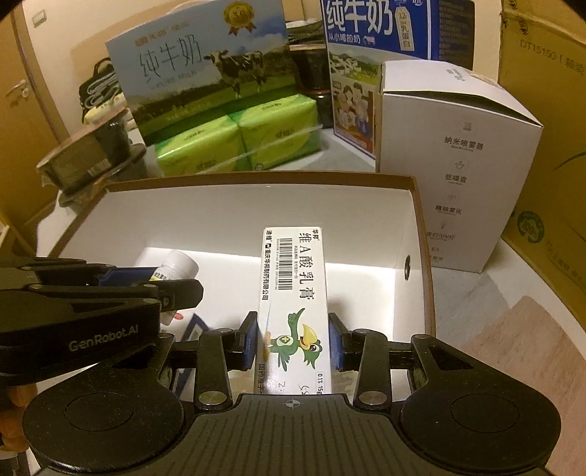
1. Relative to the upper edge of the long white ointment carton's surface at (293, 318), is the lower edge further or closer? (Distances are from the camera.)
Closer
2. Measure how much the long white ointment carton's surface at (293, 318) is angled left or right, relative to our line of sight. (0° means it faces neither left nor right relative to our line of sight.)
3° left
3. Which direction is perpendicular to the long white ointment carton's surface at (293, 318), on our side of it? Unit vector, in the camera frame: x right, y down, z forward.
(-0.05, -0.65, -0.76)
